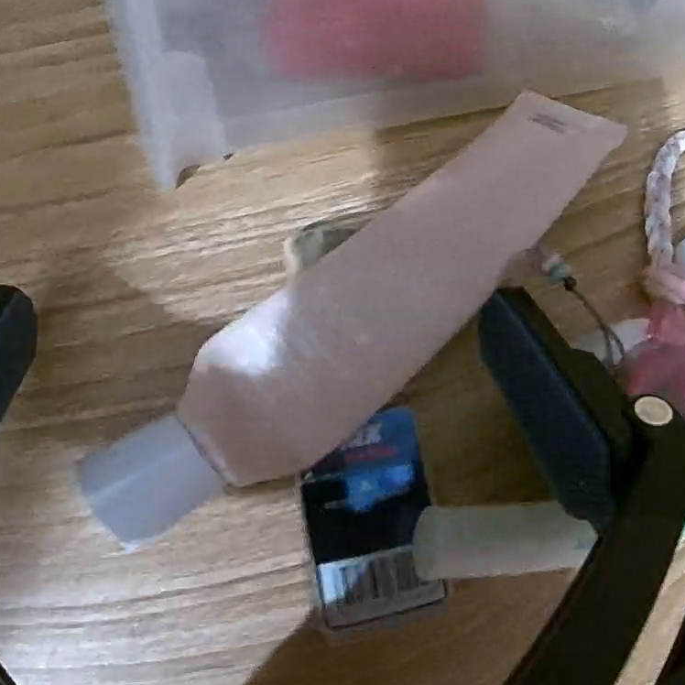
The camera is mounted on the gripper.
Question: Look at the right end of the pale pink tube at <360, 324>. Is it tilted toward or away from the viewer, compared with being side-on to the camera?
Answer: Away

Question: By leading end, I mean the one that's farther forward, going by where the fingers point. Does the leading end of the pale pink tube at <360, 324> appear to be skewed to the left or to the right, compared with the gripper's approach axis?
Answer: Right

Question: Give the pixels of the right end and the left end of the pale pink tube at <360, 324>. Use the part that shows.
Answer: <588, 92> and <100, 518>

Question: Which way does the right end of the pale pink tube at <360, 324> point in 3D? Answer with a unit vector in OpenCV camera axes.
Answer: (0.73, -0.64, 0.23)

